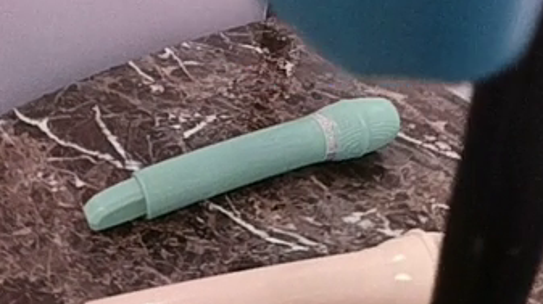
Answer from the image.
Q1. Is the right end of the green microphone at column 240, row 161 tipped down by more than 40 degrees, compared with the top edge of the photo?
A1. no

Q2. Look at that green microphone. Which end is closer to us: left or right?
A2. left

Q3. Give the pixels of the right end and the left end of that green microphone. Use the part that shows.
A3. column 398, row 115 and column 86, row 218

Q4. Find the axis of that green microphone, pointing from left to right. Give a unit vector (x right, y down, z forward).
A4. [0.87, -0.27, 0.41]

